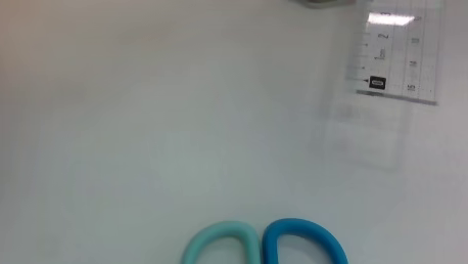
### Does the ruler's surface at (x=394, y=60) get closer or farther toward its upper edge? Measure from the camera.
Farther.

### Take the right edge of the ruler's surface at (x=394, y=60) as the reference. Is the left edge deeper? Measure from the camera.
No.

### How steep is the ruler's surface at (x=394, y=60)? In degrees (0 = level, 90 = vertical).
12°.

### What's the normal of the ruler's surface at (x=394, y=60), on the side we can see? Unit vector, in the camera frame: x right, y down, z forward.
(0.13, -0.64, -0.76)

